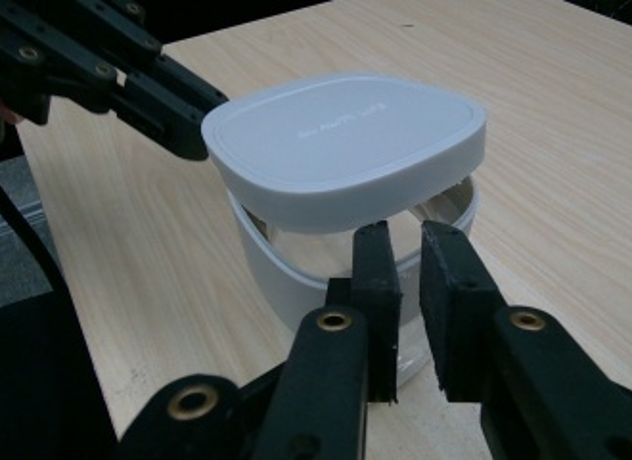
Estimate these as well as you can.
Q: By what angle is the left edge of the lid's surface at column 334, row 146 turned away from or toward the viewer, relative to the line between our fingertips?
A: Away by 3 degrees.
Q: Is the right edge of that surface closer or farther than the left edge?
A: Closer.
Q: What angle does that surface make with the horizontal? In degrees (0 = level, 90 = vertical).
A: 7 degrees.
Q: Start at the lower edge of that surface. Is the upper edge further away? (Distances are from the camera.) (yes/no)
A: Yes.
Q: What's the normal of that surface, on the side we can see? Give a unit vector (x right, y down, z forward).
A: x=-0.13, y=-0.74, z=-0.66
